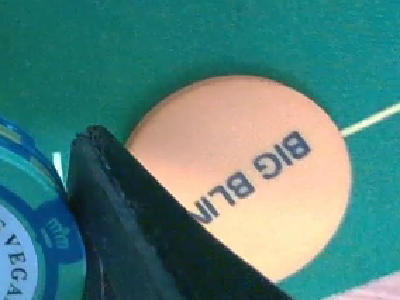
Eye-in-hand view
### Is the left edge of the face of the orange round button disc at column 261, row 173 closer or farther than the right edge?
Closer

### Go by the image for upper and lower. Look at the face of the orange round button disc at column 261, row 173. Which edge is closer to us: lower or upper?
The upper edge

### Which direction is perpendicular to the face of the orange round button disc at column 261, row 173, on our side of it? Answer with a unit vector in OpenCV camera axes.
(0.39, 0.42, -0.82)

